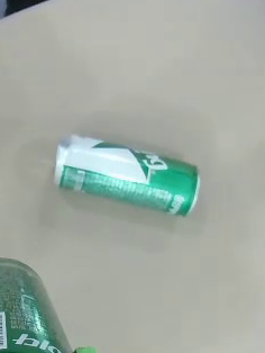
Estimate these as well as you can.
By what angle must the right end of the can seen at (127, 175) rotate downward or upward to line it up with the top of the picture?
Turn it 15° up
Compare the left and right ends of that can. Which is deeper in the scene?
Right
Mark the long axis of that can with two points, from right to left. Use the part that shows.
(197, 195) and (55, 158)
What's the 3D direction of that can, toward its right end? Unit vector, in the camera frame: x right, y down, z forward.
x=0.96, y=0.24, z=0.15
